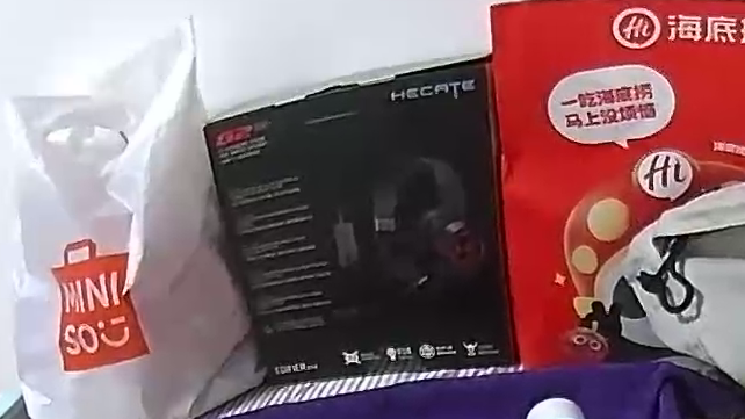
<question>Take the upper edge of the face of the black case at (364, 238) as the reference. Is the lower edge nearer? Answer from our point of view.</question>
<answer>No</answer>
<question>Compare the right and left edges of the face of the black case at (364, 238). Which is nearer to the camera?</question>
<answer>Right</answer>
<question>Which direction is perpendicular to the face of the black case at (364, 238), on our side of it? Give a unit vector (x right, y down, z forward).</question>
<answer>[-0.33, 0.29, -0.90]</answer>
